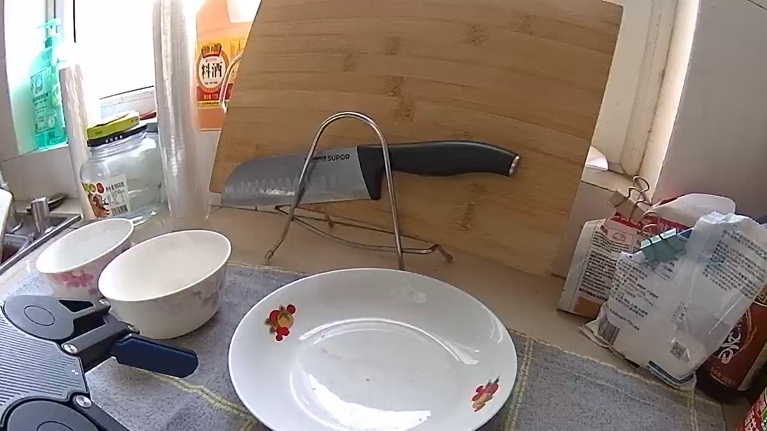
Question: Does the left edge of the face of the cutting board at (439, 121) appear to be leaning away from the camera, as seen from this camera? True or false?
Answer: true

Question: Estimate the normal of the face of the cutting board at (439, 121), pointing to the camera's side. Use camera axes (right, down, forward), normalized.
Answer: (-0.42, -0.07, -0.91)

